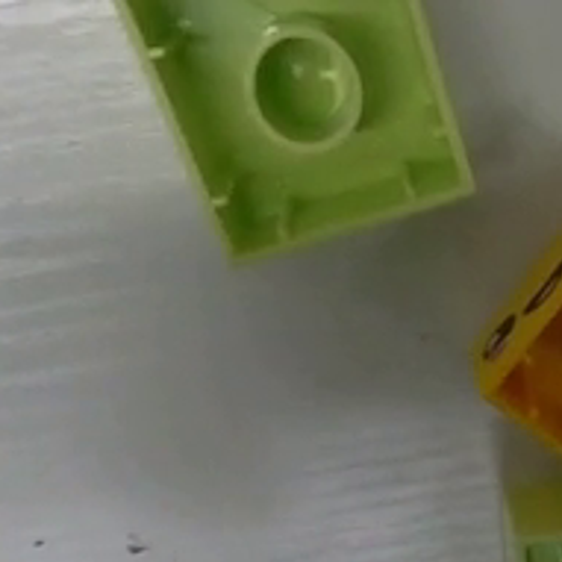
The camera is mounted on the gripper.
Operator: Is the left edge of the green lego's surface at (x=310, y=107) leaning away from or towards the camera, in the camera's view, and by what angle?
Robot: 2 degrees away from the camera.
